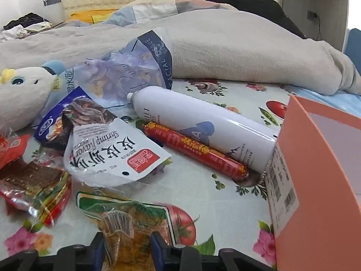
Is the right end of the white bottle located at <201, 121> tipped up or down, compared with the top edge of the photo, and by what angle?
Down by 24°.
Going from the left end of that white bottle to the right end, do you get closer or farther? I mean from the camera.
Closer.
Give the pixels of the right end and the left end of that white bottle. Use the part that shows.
<271, 156> and <128, 93>
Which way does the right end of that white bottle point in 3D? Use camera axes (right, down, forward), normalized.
x=0.84, y=0.39, z=-0.39
